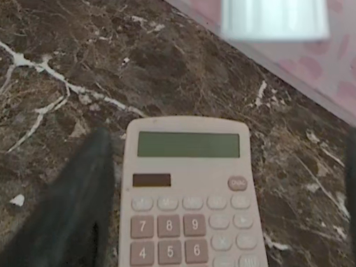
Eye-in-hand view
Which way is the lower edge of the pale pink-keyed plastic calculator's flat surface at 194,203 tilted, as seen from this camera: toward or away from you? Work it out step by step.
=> Normal (right, down, forward): [0.21, -0.53, -0.83]
Result: toward me
